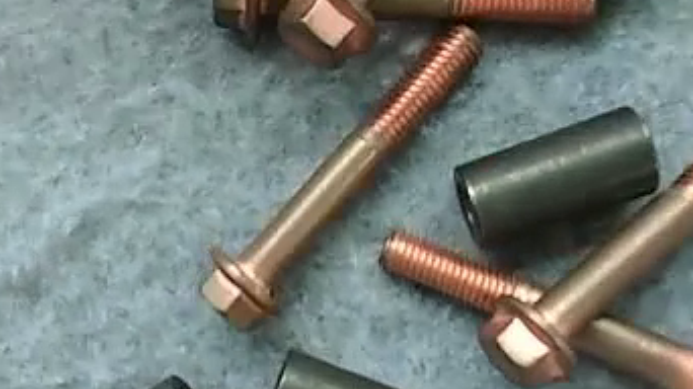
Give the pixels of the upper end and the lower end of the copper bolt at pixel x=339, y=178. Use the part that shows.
x=472, y=30 and x=218, y=311
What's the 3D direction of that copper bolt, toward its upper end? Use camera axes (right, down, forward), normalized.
x=0.66, y=-0.74, z=0.15
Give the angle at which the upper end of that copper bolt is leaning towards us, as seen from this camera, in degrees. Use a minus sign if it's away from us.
-9
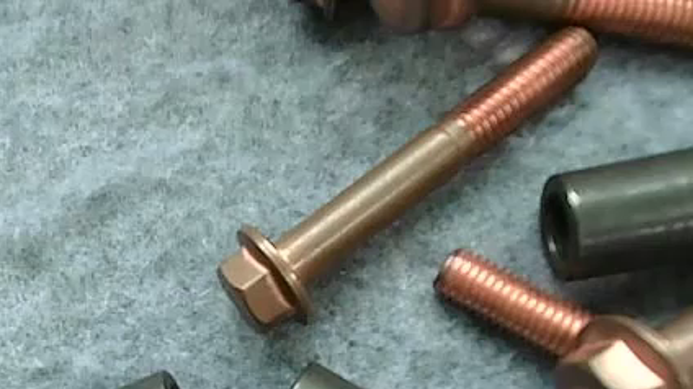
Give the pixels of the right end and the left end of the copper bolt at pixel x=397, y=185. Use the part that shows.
x=594, y=40 and x=235, y=304
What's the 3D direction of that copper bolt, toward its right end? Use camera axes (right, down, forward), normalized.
x=0.76, y=-0.54, z=0.36
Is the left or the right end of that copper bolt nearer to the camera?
left
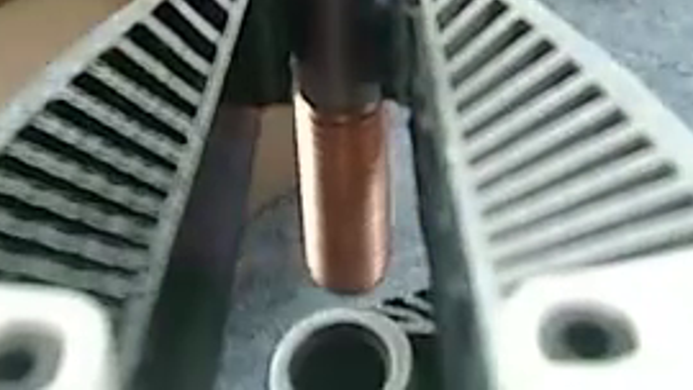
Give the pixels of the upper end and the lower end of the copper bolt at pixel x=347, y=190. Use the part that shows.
x=343, y=93 and x=351, y=293
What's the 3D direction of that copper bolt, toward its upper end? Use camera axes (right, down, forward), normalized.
x=-0.03, y=-0.72, z=-0.69
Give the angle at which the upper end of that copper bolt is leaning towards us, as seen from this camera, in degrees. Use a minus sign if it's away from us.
44
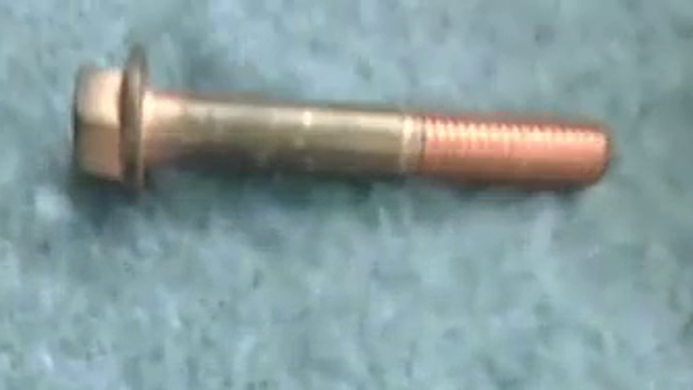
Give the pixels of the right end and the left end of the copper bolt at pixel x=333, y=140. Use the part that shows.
x=609, y=157 and x=75, y=123
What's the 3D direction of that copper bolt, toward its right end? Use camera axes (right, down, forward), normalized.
x=0.98, y=0.09, z=0.17
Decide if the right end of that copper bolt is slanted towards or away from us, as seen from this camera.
away
